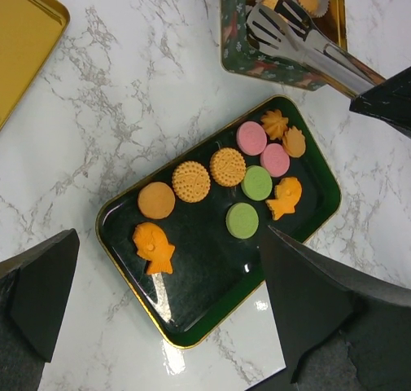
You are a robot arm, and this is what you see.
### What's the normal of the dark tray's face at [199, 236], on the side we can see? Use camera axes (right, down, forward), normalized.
x=0.47, y=-0.10, z=-0.88

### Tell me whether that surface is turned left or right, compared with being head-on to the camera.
right

